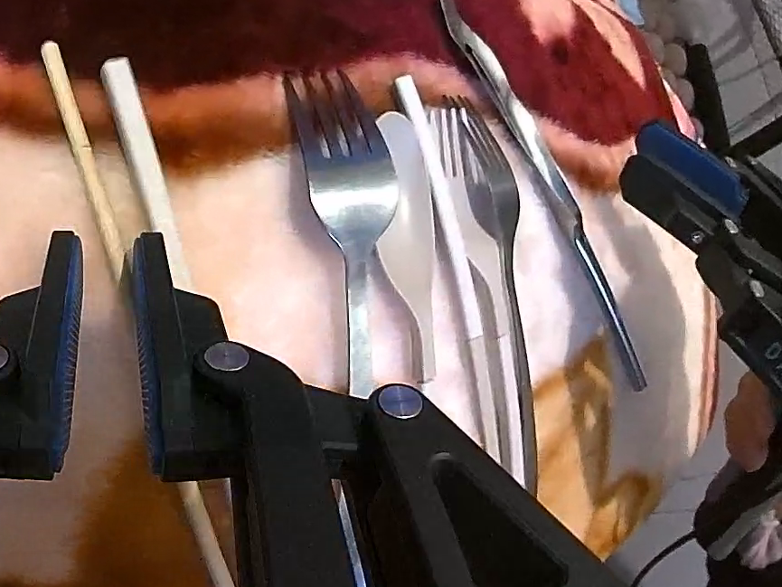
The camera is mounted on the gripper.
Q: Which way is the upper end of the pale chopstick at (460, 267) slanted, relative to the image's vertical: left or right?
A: left
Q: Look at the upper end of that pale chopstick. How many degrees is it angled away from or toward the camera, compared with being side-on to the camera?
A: 6° toward the camera
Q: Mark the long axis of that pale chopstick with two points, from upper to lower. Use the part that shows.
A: (403, 76) and (491, 462)
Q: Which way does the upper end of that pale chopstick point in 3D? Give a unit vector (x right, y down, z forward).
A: x=-0.25, y=-0.96, z=-0.10
